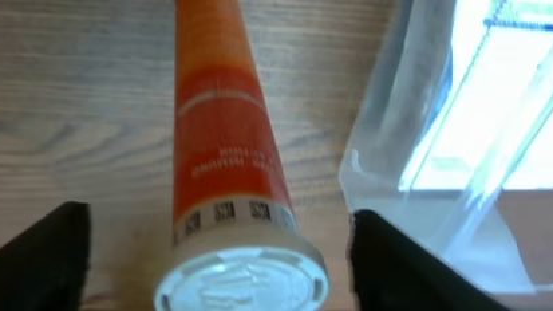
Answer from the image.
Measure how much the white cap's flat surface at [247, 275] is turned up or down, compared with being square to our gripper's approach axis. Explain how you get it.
Normal (right, down, forward): x=0.19, y=0.62, z=-0.76
Fingers: x=-0.11, y=-0.60, z=0.79
Result: Down by 2°

